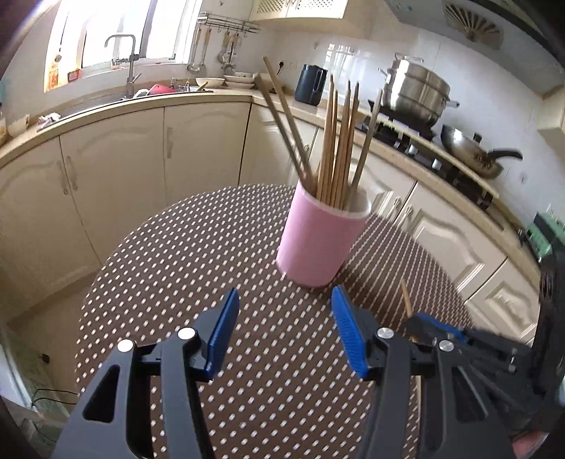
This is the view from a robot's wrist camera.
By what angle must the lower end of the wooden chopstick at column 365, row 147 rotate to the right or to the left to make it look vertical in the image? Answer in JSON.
{"turn": "right", "degrees": 16}
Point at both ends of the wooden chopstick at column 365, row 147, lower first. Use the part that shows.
column 347, row 206 and column 381, row 89
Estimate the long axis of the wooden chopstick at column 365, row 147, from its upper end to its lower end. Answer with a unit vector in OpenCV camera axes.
(-0.30, 0.93, 0.19)
